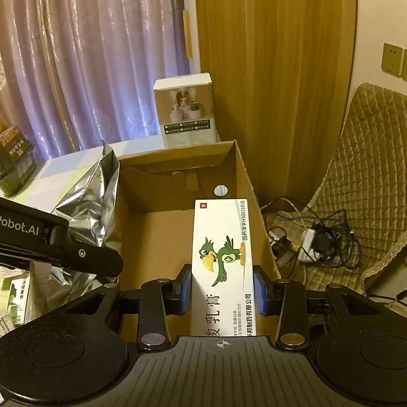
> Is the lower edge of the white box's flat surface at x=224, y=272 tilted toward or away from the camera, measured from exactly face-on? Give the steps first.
Normal (right, down, forward): x=-0.07, y=-0.56, z=-0.83
Result: toward
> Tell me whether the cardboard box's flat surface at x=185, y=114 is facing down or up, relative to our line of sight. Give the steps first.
Normal (right, down, forward): x=0.07, y=0.66, z=-0.75
Result: down
